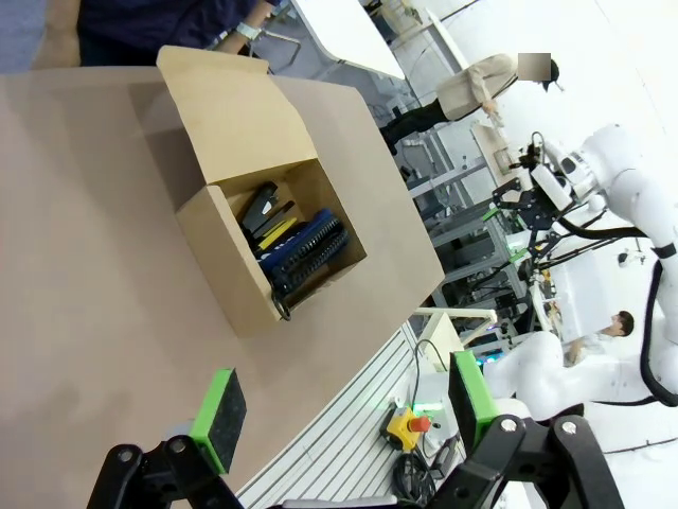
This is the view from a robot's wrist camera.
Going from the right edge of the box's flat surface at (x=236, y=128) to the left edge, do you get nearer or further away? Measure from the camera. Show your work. Normal (right, down, forward): x=0.75, y=-0.31, z=-0.58
Result: nearer
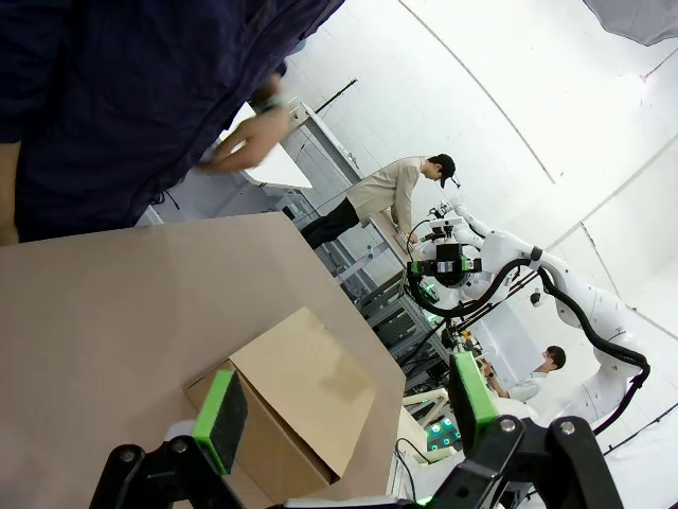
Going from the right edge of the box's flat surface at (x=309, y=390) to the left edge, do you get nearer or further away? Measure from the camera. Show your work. Normal (right, down, forward): x=0.75, y=-0.62, z=-0.25
Result: nearer
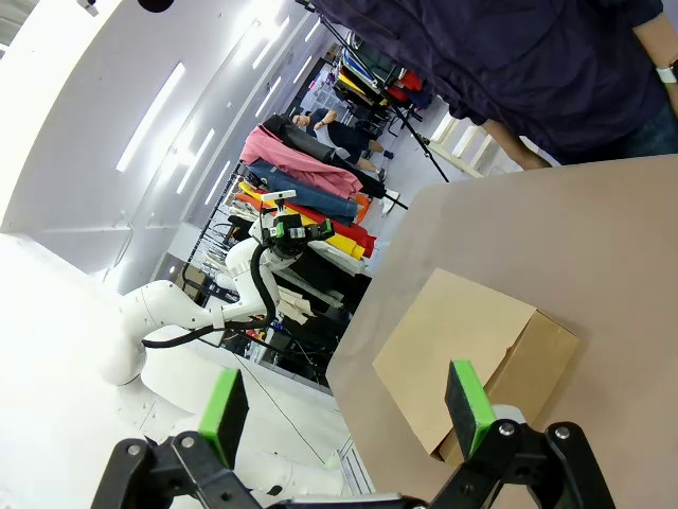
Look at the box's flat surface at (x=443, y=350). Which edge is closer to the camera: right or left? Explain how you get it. Normal (right, down, forward): x=-0.84, y=-0.50, z=-0.21
Result: right
